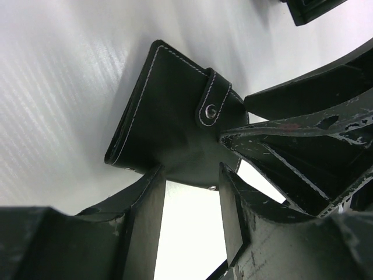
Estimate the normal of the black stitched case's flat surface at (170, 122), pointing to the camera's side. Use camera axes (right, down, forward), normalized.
[0.54, 0.26, -0.80]
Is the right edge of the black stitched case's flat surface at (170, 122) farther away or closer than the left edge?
Farther away.
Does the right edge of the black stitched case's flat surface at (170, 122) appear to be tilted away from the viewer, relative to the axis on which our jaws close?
Yes.
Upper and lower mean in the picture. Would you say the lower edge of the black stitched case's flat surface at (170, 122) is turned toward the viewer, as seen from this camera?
No.
